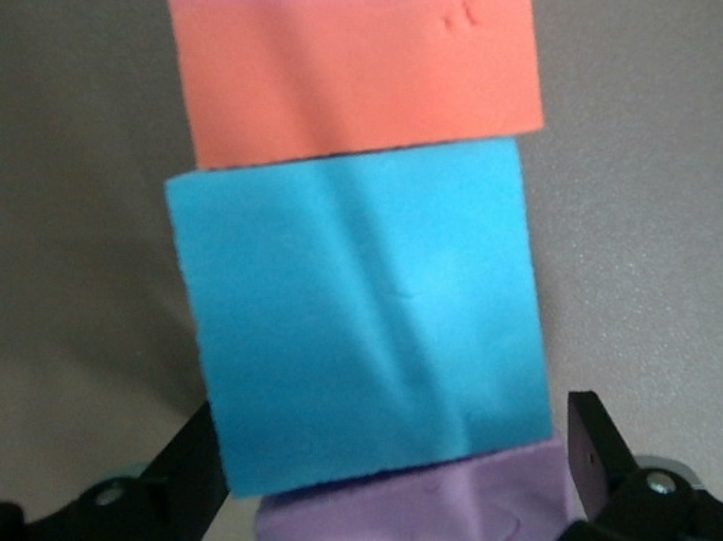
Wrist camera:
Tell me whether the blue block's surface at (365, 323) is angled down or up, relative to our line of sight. down
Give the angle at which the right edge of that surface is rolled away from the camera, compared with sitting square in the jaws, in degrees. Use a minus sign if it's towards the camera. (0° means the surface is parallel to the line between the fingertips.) 4
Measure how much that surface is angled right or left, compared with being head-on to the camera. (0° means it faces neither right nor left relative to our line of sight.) left by 3°
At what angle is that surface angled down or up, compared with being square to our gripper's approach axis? 0°
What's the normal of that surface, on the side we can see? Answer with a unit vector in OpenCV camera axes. [-0.06, 0.24, -0.97]
